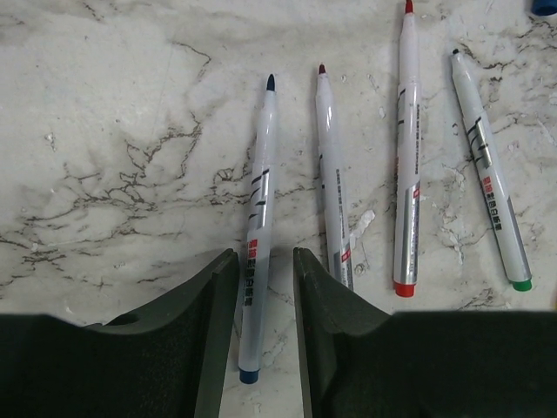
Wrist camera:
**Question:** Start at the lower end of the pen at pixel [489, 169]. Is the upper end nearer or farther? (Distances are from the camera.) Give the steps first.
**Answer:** Ends: upper [454, 49]; lower [523, 290]
Axis, lower to upper (right, down, forward): (-0.40, -0.89, -0.20)
Result: Nearer.

